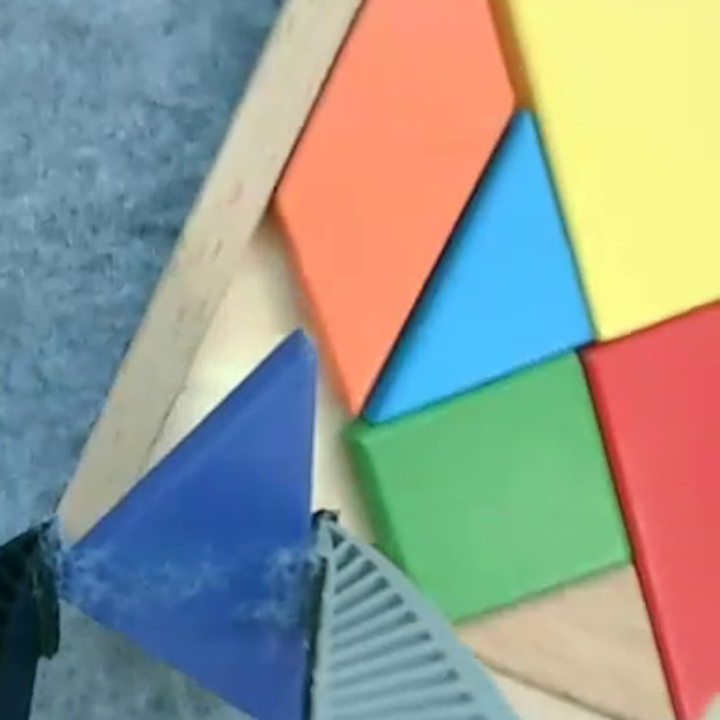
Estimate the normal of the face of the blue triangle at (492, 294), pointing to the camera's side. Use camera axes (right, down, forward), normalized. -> x=0.23, y=0.12, z=-0.97
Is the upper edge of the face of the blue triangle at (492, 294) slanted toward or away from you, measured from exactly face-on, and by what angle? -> 3° toward me
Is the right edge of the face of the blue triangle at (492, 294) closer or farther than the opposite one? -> farther
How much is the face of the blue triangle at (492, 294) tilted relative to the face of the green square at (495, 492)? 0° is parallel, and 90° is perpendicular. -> 2°
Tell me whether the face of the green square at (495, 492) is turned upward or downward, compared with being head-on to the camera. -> downward
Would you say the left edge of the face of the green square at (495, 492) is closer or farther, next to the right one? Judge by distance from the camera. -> closer
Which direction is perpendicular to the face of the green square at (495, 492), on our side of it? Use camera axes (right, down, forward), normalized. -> x=0.26, y=0.13, z=-0.96
